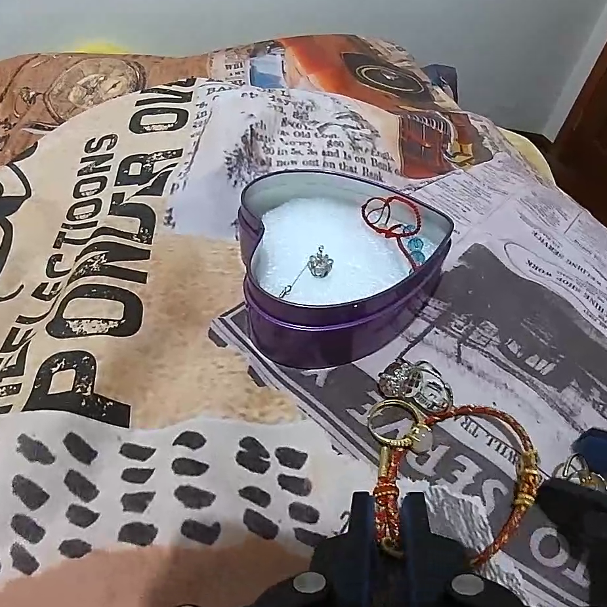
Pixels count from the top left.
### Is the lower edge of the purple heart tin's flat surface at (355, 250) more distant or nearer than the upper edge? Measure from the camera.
nearer

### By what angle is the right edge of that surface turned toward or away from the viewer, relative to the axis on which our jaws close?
away from the viewer by 7 degrees

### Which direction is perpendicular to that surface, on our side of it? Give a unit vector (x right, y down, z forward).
(-0.04, -0.70, -0.71)

